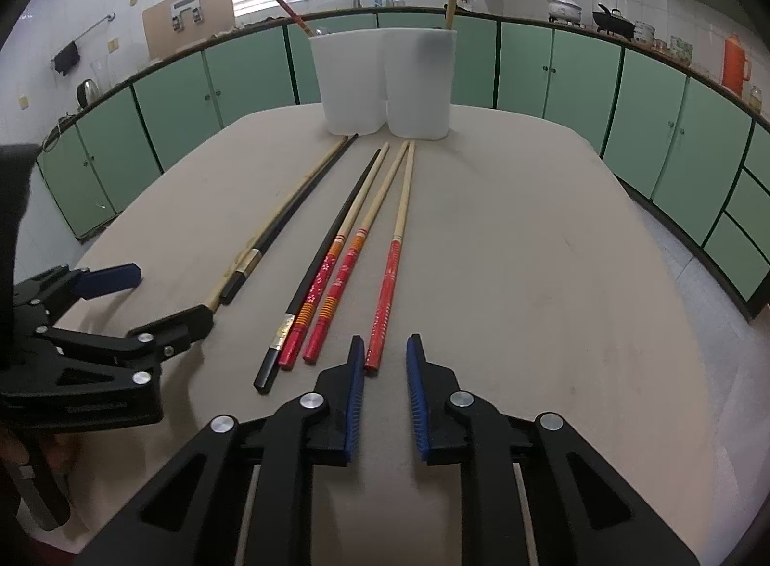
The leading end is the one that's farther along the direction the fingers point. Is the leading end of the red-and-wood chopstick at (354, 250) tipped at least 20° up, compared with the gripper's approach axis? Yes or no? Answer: Yes.
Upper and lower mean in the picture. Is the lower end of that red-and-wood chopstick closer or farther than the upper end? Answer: Closer.
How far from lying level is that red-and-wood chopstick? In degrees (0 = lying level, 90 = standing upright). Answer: 1°.
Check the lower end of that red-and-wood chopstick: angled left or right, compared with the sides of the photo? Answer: Left.
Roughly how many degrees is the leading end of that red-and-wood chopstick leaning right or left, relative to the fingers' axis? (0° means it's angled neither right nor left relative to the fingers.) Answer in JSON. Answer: {"direction": "right", "degrees": 16}
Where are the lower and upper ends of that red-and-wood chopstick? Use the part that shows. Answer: (306, 361) and (407, 140)
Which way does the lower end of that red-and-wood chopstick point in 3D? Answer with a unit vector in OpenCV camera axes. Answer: (-0.23, 0.73, -0.64)
